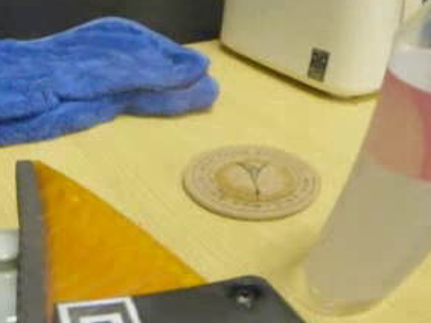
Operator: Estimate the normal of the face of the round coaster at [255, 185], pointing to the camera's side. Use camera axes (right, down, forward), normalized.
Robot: (0.13, -0.83, -0.54)
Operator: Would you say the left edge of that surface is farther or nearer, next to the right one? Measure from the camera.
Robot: Nearer.
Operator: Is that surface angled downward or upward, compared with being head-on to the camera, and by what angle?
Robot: Up by 54 deg.
